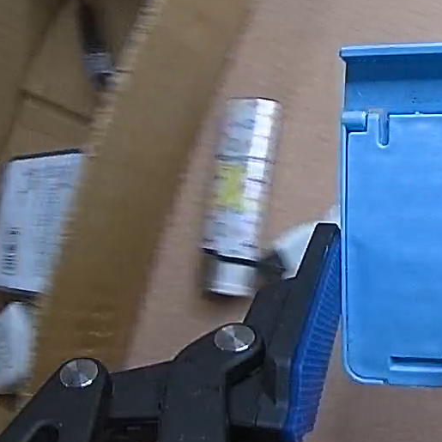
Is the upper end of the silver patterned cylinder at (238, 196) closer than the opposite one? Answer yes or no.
no
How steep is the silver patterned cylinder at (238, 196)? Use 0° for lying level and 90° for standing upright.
0 deg
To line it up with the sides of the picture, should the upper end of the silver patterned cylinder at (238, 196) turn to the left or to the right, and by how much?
turn it 9 deg left
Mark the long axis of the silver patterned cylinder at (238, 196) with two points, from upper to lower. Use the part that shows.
(255, 96) and (225, 297)
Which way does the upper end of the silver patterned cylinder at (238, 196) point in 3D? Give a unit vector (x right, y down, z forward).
x=0.16, y=-0.98, z=0.13
